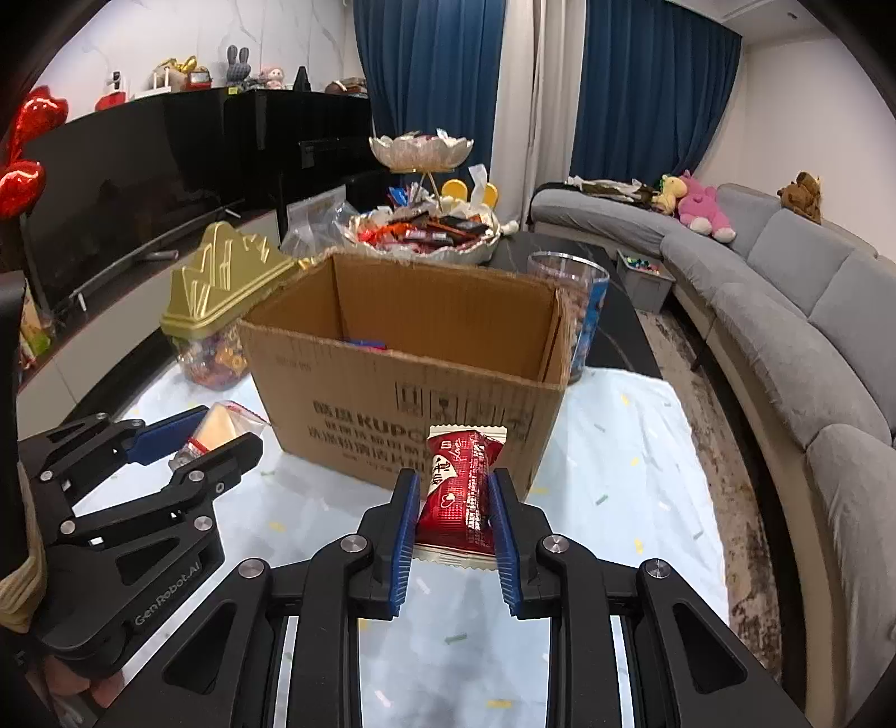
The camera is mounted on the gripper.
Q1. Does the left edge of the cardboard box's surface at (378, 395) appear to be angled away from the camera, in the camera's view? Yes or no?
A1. yes

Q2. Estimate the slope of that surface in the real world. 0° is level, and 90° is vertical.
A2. 90 deg

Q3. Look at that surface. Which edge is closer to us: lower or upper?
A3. upper

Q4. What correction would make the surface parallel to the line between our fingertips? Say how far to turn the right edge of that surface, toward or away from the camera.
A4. turn it 16 deg away from the camera

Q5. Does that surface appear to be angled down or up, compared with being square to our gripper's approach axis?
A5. down

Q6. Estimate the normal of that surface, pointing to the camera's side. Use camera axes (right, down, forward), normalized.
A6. x=-0.29, y=0.57, z=-0.77

